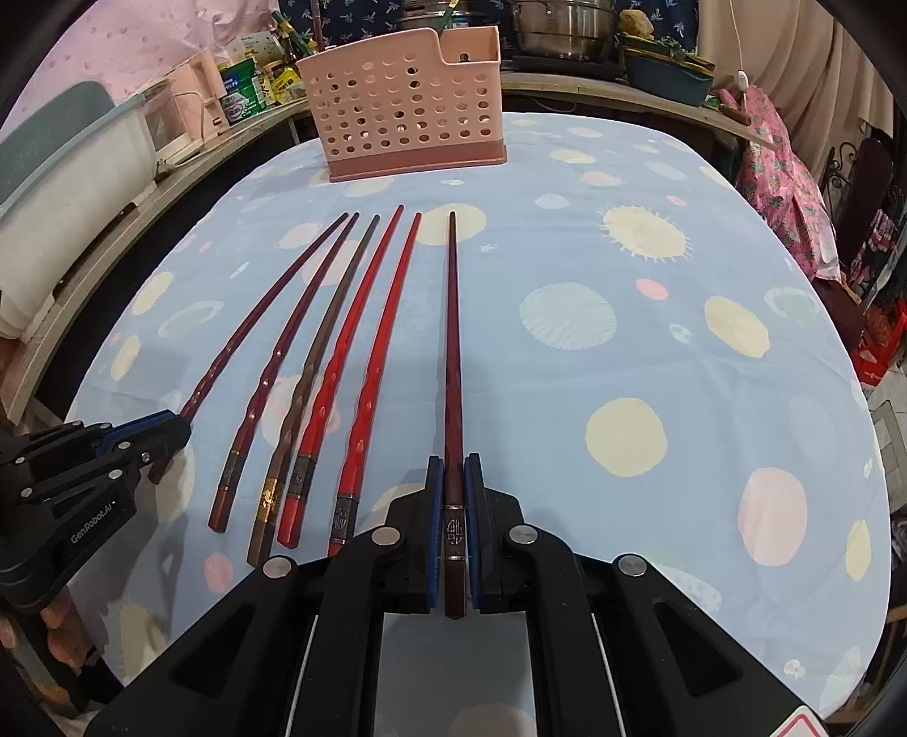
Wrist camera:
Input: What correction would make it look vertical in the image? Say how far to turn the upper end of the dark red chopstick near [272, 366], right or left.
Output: Turn it 24 deg left
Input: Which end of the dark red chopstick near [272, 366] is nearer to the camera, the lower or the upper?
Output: Lower
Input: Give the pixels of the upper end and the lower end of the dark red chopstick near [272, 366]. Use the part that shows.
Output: [358, 213] and [215, 531]
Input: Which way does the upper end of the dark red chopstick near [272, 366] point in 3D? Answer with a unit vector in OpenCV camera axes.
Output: x=0.13, y=-0.82, z=0.56
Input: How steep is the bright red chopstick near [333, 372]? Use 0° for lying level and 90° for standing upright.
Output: 0 deg
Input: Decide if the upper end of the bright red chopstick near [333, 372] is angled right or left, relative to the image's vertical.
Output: Right
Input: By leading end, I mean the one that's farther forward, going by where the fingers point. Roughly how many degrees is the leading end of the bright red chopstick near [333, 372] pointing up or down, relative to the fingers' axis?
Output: 42 deg up
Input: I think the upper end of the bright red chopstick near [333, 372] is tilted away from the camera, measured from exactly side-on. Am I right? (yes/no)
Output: Yes
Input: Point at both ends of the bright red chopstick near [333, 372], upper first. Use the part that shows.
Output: [402, 205] and [285, 546]
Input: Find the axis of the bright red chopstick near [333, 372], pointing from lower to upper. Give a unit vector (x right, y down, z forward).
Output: x=0.11, y=-0.81, z=0.57
